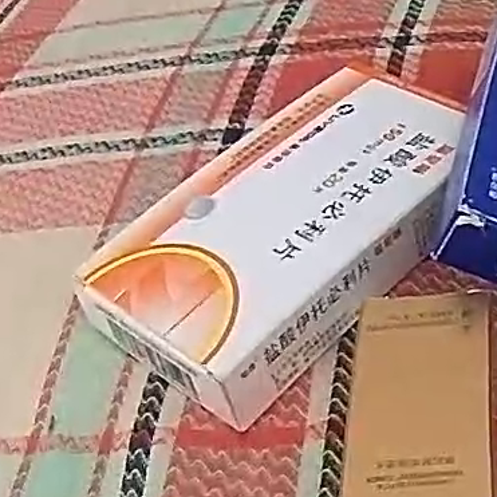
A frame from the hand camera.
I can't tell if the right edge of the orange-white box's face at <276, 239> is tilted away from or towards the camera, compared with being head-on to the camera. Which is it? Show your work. Normal (right, down, forward): (-0.22, -0.75, -0.63)
Result: Towards
